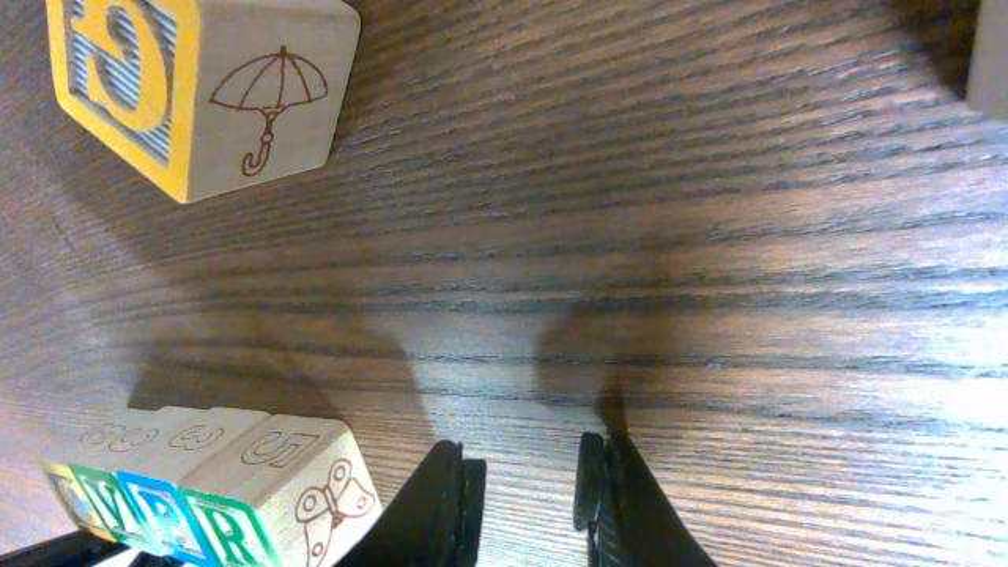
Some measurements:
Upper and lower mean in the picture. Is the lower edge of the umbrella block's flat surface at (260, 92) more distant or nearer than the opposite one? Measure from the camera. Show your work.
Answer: Normal (right, down, forward): [0.81, 0.56, -0.16]
Result: more distant
